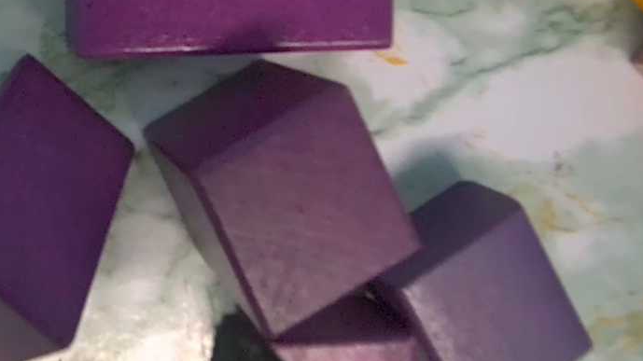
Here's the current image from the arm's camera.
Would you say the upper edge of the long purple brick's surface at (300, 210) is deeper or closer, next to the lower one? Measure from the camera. Closer
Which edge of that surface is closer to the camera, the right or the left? Left
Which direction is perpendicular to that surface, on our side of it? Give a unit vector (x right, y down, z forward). [0.50, 0.24, -0.83]
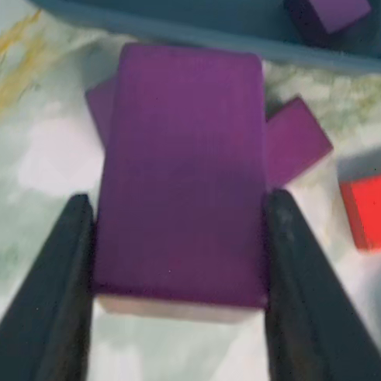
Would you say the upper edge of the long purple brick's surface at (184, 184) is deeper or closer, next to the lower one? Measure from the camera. Deeper
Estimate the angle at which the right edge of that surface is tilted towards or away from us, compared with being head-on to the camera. 2° away
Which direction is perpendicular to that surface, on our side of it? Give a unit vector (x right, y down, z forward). [0.04, -0.26, -0.96]
